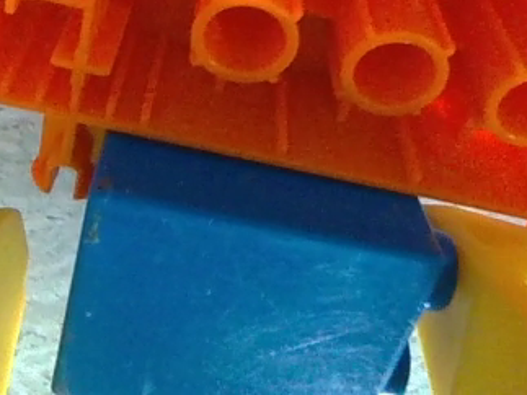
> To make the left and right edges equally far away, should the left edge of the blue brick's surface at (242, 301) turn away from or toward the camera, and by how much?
turn it away from the camera by 1°
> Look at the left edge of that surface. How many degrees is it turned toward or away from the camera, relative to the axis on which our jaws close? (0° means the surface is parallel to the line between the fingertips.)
away from the camera by 1°
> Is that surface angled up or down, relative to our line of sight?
down
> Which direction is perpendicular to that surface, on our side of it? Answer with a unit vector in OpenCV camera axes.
(0.04, 0.61, -0.79)
